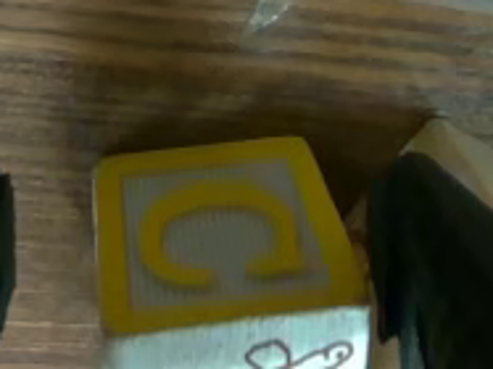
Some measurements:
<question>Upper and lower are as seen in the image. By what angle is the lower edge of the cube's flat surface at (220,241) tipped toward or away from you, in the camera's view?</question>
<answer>43 degrees toward me</answer>
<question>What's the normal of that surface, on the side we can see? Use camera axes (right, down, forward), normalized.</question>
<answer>(-0.05, -0.73, -0.69)</answer>
